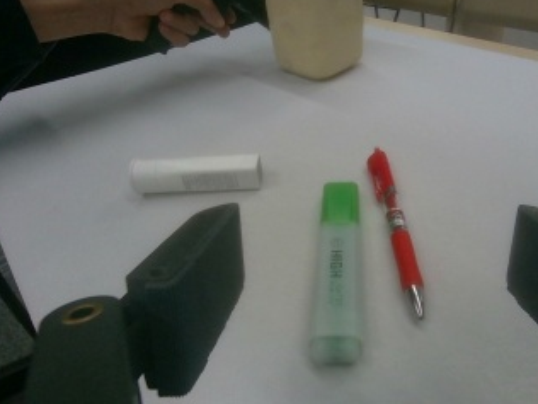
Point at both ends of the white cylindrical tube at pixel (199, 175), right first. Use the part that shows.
(261, 172) and (130, 177)
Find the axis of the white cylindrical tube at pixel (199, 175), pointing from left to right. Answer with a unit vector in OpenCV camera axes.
(0.99, -0.04, -0.15)
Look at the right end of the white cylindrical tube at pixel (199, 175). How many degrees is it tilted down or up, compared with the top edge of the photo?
2 degrees up.
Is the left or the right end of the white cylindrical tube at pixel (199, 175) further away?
The left end.
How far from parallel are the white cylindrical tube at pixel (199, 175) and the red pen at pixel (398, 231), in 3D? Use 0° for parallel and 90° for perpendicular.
89 degrees.
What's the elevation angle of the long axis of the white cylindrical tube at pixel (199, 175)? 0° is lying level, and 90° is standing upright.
2 degrees.
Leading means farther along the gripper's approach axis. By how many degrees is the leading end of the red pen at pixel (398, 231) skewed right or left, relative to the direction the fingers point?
5 degrees left.
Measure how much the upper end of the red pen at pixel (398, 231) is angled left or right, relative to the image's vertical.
16 degrees left.
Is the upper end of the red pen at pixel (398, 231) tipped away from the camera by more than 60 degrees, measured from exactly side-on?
Nope.
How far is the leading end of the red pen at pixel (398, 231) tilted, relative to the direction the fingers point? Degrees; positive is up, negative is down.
21
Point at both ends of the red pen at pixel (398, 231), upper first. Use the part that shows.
(374, 149) and (422, 317)
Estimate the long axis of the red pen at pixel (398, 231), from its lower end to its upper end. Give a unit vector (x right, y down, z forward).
(0.06, -0.64, 0.77)
